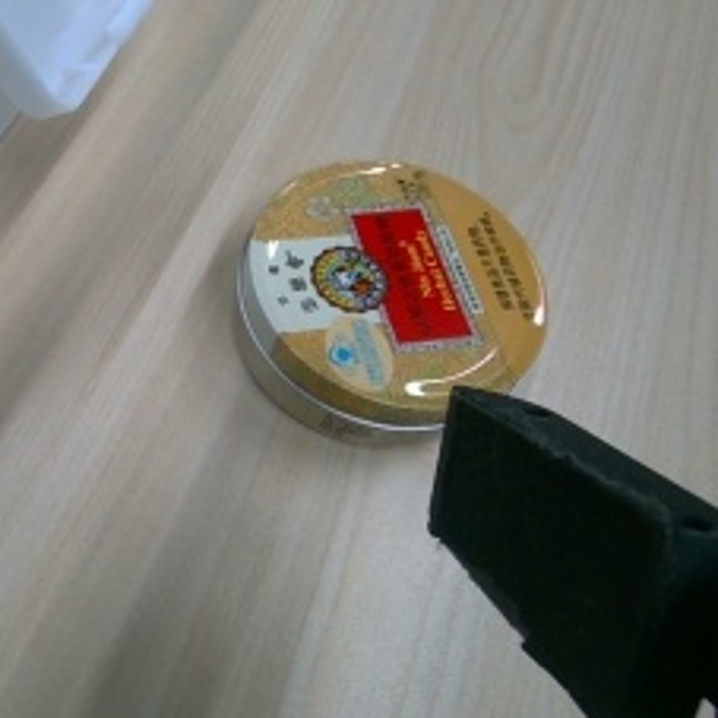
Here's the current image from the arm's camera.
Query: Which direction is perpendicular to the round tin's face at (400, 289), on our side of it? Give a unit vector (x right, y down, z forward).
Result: (0.34, -0.45, -0.82)
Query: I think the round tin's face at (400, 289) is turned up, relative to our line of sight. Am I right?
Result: Yes
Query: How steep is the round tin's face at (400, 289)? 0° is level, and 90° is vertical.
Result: 0°
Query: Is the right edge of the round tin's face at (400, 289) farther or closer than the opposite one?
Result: Farther
